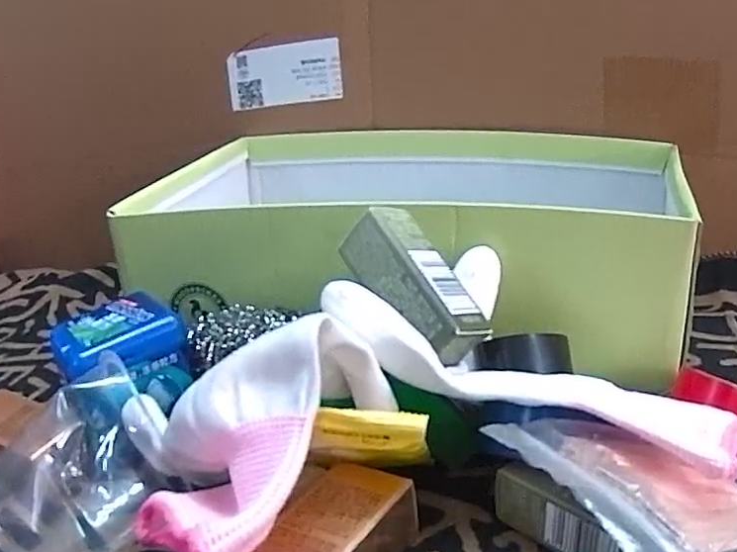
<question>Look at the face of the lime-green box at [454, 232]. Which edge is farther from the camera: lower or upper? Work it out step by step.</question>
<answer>Normal (right, down, forward): (-0.30, 0.37, -0.88)
Result: Lower.</answer>
